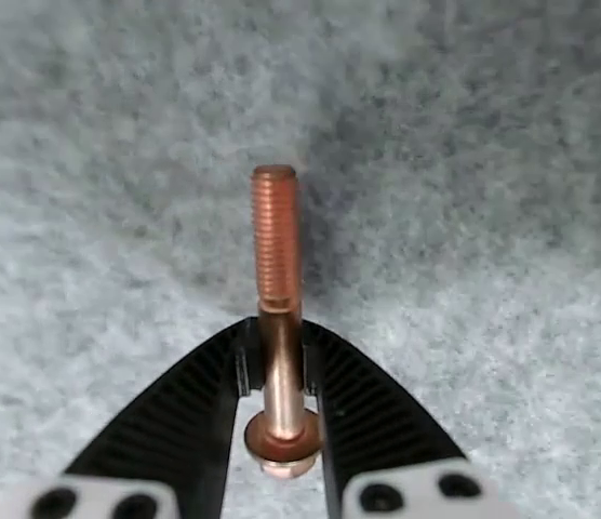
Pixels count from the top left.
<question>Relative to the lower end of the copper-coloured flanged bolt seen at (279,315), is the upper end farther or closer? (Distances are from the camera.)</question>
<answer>Closer.</answer>
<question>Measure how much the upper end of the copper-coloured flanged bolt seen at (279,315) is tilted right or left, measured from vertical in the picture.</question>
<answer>Left by 2 deg.</answer>
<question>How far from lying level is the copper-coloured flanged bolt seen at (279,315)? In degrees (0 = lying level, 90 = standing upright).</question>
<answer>3 deg.</answer>
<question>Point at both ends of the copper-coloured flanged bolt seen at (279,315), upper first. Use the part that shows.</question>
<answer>(275,165) and (284,477)</answer>
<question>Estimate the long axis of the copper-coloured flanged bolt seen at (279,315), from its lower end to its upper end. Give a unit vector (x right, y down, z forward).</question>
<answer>x=-0.01, y=-0.93, z=-0.36</answer>
